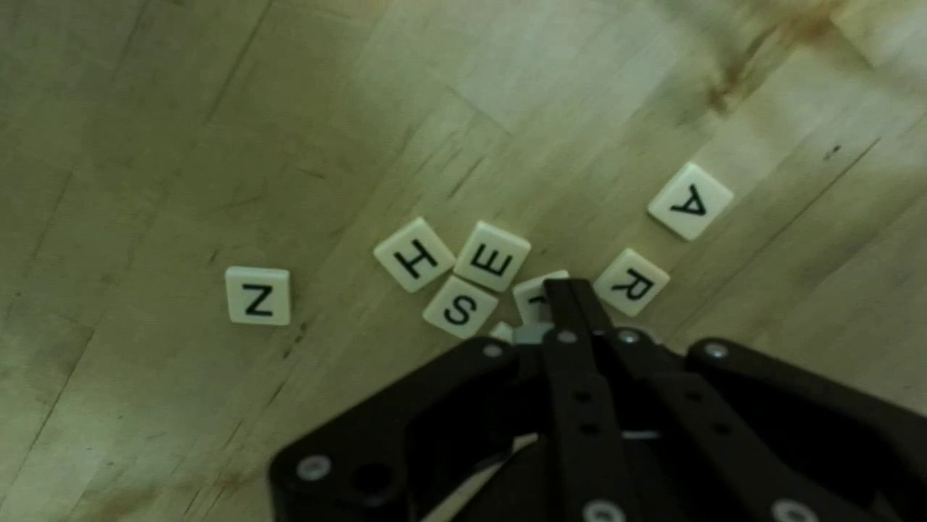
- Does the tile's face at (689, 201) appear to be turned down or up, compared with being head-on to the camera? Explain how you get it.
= Normal (right, down, forward): [0.05, 0.44, -0.90]
Result: down
